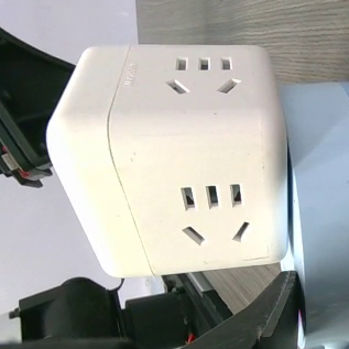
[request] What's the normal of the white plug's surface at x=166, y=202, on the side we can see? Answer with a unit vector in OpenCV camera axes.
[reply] [-0.12, 0.54, -0.83]
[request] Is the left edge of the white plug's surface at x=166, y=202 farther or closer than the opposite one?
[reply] farther
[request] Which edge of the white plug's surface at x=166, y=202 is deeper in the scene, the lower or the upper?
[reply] lower
